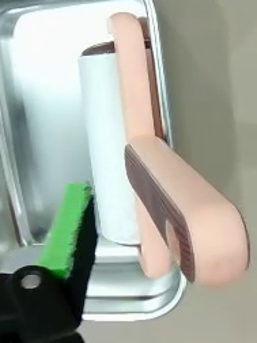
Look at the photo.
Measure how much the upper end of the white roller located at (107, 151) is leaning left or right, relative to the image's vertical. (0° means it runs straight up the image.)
Left by 7 degrees.

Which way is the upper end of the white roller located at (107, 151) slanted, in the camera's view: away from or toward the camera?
Toward the camera.

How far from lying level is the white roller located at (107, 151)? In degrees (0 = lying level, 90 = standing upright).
0 degrees.

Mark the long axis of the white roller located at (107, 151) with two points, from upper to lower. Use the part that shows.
(97, 54) and (119, 246)

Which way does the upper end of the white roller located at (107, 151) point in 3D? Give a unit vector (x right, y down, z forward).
x=-0.10, y=-0.96, z=-0.28

